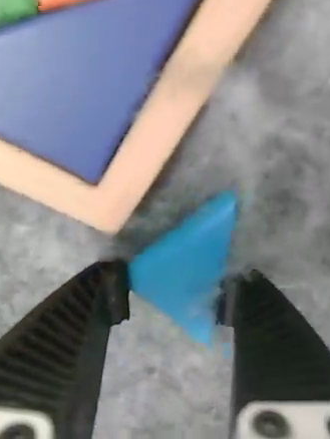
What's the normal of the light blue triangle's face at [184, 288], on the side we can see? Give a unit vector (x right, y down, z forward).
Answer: x=0.04, y=0.58, z=-0.81
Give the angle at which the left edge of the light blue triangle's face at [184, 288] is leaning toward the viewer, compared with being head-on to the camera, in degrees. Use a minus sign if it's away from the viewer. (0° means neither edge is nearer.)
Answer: 6
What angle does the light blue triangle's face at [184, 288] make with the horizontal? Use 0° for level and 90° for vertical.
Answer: 7 degrees.
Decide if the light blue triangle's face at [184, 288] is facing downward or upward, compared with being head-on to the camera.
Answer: Downward.
